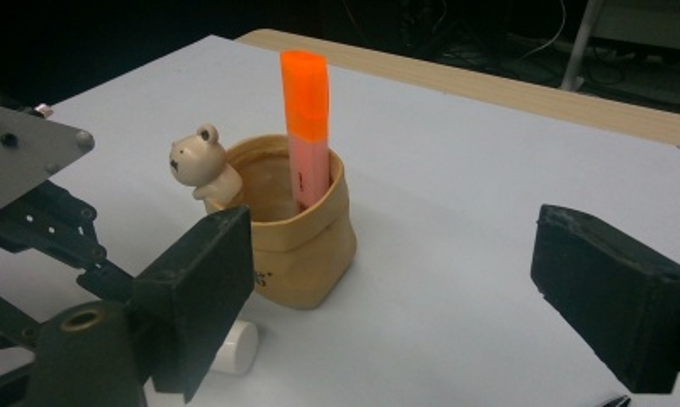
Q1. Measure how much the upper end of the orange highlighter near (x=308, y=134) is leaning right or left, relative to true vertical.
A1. 11° right.

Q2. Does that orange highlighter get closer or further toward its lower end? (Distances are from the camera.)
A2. Further.

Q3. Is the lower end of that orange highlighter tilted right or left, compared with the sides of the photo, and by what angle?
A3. 1° right.

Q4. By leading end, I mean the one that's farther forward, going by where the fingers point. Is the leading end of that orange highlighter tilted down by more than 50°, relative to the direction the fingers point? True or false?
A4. True.

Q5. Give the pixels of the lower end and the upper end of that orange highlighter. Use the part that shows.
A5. (x=309, y=210) and (x=307, y=51)

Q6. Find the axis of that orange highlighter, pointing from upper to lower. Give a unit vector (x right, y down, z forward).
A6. (-0.04, 0.81, 0.58)

